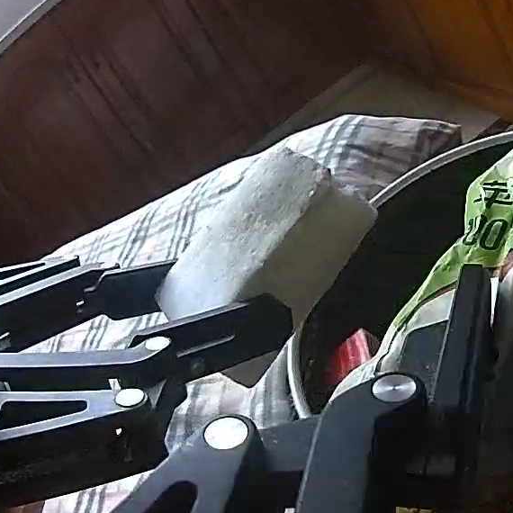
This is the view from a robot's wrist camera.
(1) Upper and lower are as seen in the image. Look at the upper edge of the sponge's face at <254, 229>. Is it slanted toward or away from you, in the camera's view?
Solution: away
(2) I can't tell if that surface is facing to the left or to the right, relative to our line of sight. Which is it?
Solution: left
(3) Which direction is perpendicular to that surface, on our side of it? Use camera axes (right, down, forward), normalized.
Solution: [-0.64, -0.52, -0.57]
